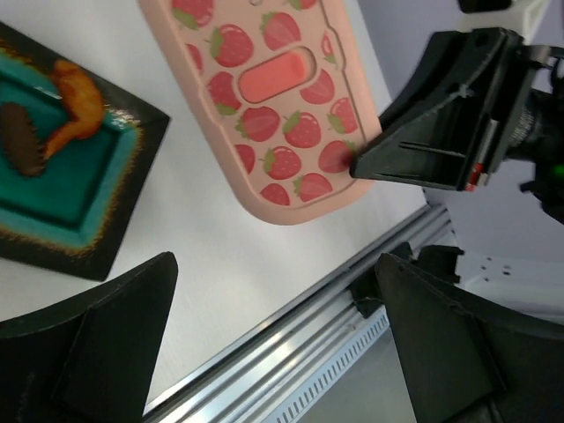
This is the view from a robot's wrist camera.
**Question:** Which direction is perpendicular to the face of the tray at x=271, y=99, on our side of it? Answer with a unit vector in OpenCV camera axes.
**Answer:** (0.04, 0.40, -0.92)

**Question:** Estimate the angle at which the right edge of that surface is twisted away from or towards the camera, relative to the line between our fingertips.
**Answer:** 2 degrees away

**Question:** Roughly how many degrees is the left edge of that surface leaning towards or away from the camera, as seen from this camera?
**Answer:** 1 degree towards

